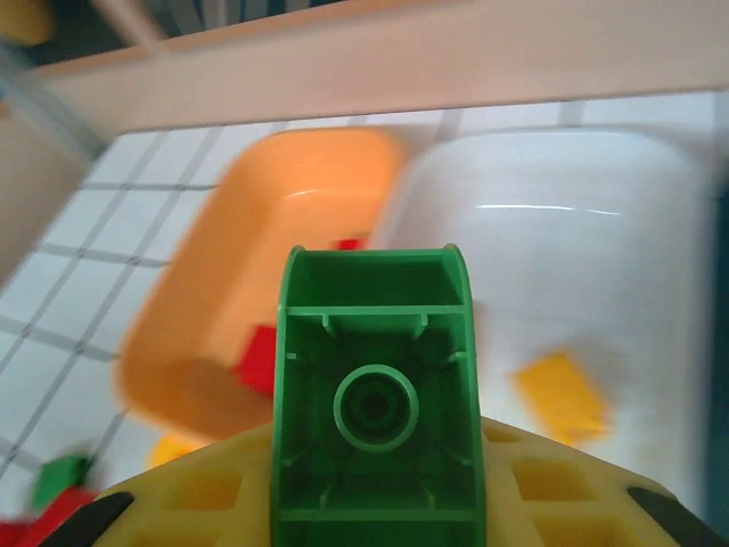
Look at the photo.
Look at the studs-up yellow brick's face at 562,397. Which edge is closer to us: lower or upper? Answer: Lower.
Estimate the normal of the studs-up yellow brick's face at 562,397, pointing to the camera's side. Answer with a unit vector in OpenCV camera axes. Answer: x=-0.37, y=-0.47, z=-0.80
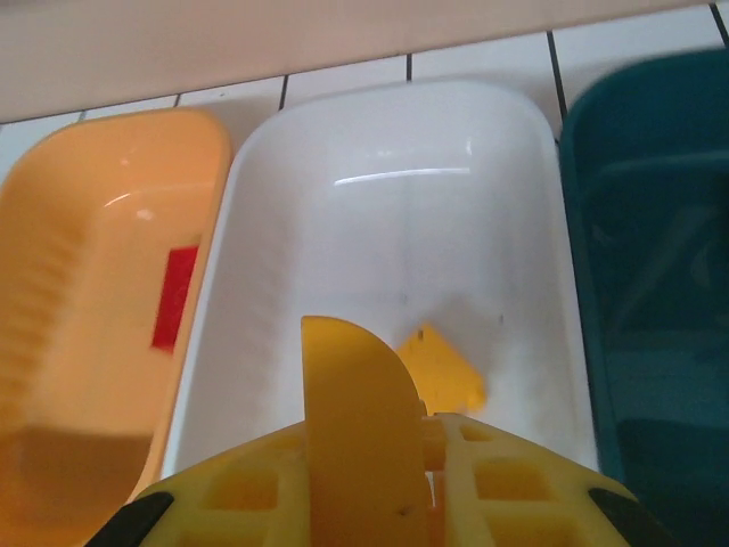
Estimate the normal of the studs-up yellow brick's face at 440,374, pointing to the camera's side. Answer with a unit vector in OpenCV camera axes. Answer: x=-0.25, y=-0.38, z=-0.89
